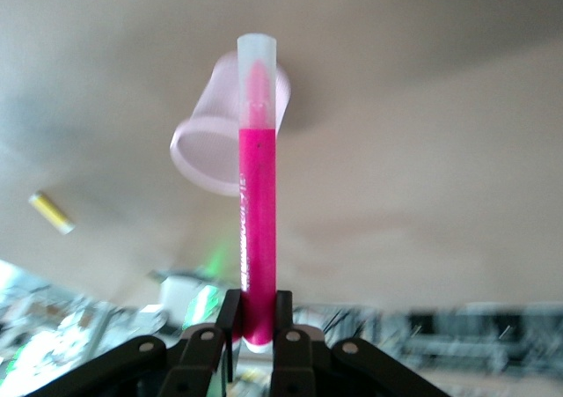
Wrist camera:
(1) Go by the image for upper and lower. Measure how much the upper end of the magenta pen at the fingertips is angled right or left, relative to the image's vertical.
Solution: 0 deg
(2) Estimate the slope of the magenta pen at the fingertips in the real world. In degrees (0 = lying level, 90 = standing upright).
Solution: 45 deg
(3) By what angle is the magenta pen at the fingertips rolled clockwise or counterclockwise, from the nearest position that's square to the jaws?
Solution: 1 deg clockwise
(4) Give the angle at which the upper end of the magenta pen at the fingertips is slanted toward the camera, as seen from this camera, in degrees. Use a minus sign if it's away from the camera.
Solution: 10
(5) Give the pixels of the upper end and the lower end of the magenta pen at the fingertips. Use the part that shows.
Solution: x=258, y=34 and x=258, y=351
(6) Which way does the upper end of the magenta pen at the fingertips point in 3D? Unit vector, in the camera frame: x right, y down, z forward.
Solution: [0.01, -0.99, -0.17]
